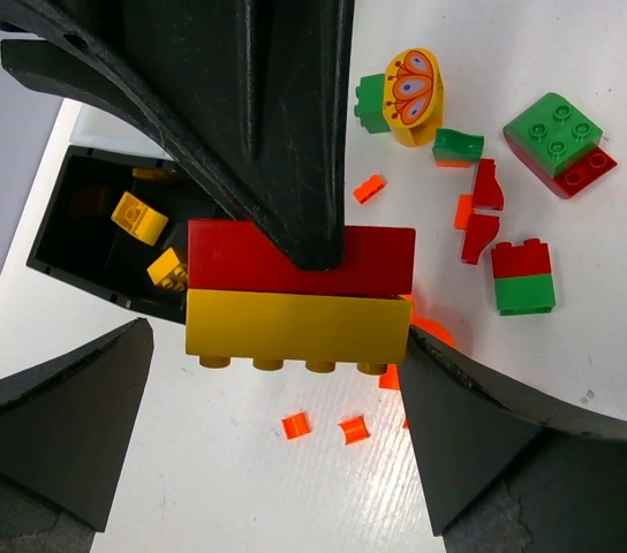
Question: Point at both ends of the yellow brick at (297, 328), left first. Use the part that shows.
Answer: (186, 322) and (409, 334)

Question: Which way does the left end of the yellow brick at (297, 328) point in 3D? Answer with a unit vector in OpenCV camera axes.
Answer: [-1.00, -0.05, -0.01]

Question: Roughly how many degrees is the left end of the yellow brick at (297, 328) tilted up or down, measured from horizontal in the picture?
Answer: 3° up

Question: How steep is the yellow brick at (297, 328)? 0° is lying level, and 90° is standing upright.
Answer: 25°

